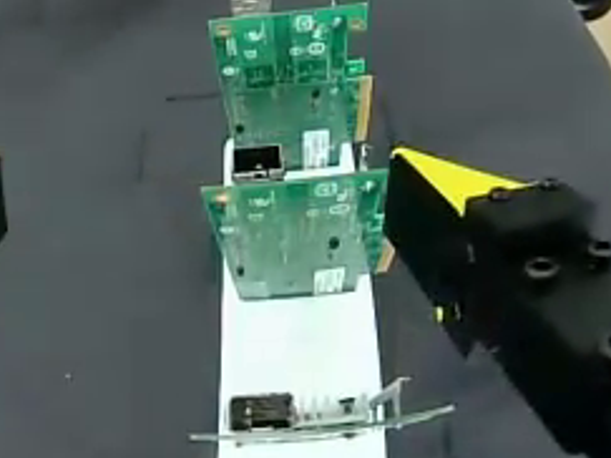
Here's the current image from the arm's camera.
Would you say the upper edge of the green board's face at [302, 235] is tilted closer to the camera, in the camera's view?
Yep.
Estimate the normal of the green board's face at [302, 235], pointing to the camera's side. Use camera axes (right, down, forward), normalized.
x=0.10, y=0.90, z=-0.41
